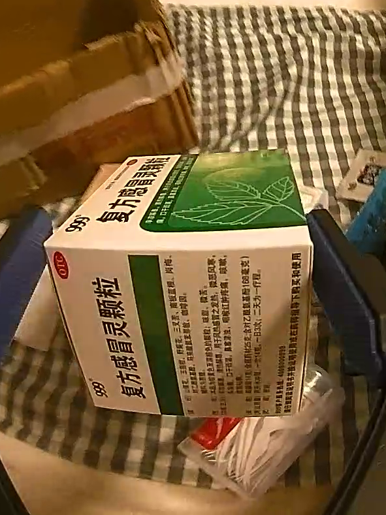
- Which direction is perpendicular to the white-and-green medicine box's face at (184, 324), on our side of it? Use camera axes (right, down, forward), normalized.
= x=-0.13, y=0.43, z=-0.89
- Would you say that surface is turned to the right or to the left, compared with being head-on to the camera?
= Left.
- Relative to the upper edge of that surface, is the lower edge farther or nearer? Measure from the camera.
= Farther.
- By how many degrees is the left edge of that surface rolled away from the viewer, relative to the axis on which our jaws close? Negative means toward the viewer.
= 10
